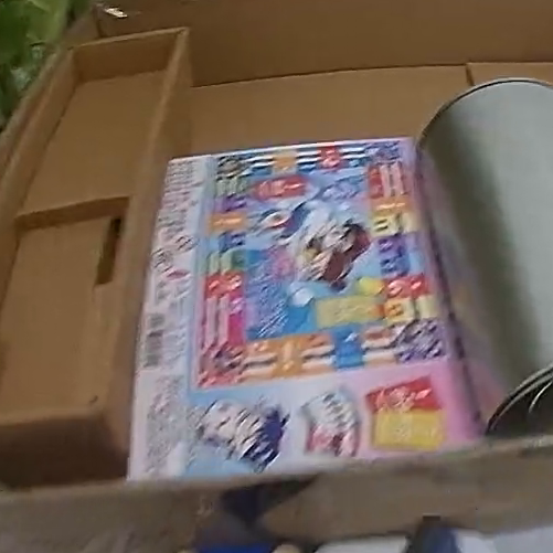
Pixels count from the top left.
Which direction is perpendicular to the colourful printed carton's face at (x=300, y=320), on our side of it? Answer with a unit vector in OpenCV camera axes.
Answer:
x=-0.14, y=-0.69, z=-0.71
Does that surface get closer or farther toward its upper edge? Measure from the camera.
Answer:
Farther
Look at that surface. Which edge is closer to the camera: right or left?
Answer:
Right
